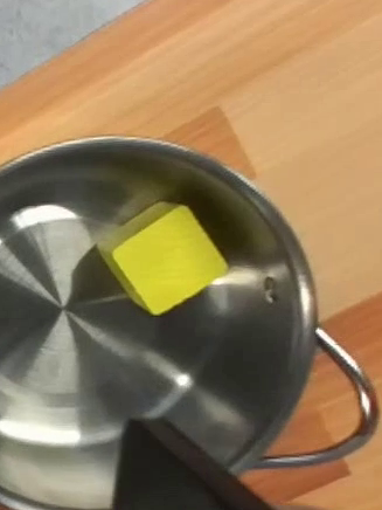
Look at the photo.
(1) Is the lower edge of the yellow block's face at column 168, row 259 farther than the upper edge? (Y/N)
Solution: Y
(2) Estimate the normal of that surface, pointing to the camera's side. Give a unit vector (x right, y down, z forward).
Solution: x=0.17, y=0.26, z=-0.95
